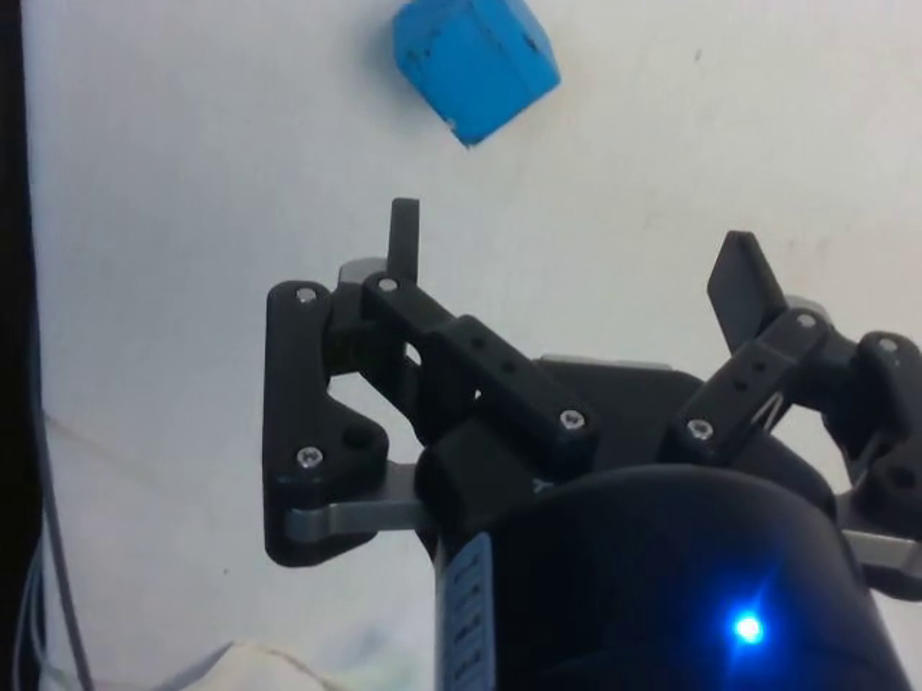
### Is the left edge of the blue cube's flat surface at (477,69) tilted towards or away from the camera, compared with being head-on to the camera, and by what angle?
2° towards

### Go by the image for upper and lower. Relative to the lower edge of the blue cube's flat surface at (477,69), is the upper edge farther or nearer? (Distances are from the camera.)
nearer

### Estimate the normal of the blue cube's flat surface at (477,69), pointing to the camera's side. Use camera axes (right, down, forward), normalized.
[0.01, 0.63, -0.78]

